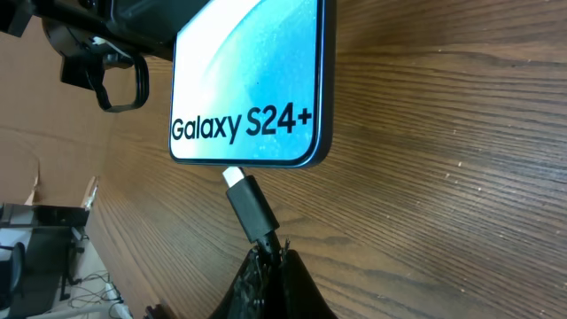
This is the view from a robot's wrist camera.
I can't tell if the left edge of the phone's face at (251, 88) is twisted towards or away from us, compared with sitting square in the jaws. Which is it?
Away from us
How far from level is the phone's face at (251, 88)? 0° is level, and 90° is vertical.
7 deg
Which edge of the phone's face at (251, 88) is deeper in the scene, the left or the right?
The left edge
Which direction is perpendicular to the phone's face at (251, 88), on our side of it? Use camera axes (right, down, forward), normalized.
(-0.62, -0.06, -0.78)
